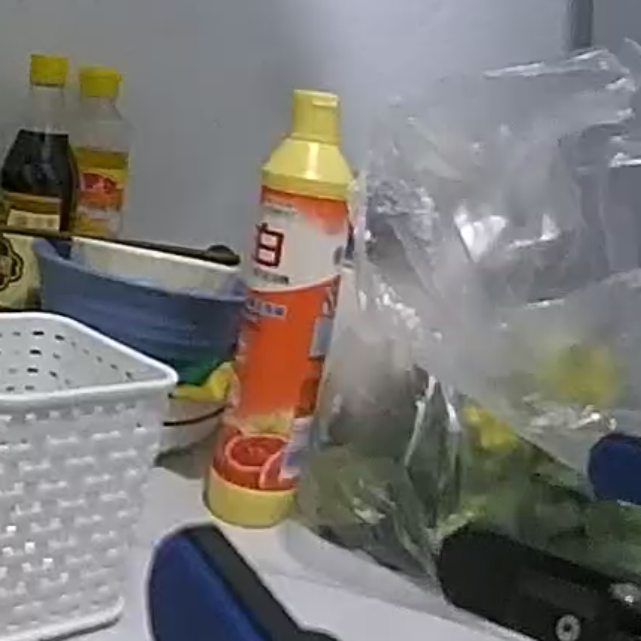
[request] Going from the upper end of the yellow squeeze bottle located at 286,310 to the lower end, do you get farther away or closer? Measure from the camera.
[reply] Farther away.
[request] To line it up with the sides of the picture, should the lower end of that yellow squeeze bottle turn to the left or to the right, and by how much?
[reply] Turn it 11° right.
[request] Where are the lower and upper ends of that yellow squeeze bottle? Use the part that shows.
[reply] 234,525 and 318,91
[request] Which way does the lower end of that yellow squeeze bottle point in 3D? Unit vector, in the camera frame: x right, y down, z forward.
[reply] (-0.20, 0.96, 0.18)
